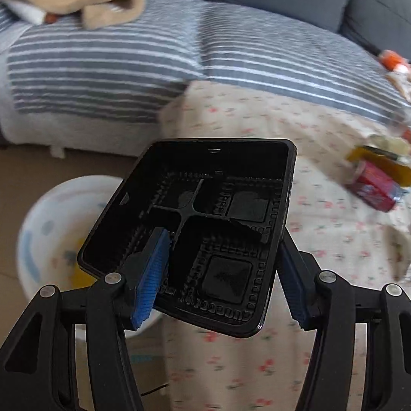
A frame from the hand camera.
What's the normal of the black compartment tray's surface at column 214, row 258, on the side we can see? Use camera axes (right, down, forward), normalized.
x=-0.25, y=-0.62, z=-0.74
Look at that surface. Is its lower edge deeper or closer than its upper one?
closer
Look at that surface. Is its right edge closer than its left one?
yes
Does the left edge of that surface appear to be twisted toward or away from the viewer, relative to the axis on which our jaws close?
away
